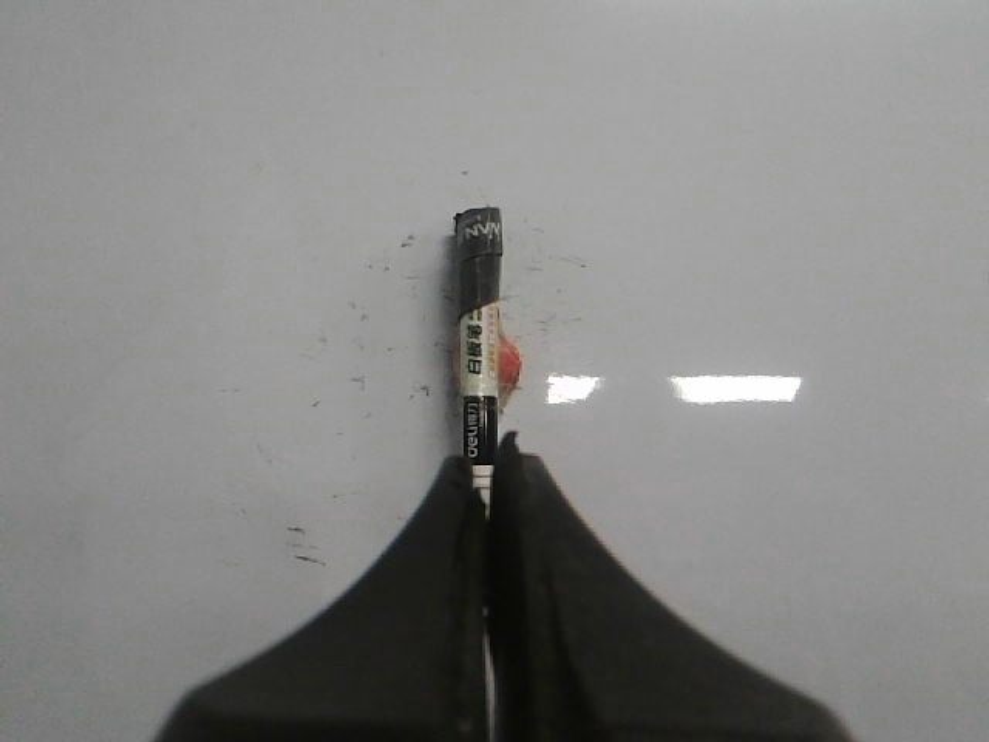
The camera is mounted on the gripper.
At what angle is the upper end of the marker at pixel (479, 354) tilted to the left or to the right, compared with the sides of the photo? 0°
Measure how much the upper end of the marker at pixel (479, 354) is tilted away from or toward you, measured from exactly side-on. 2° toward me
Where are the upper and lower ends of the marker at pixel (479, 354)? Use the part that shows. (479, 207) and (479, 501)
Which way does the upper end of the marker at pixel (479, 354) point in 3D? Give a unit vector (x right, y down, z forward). x=0.00, y=-1.00, z=-0.06
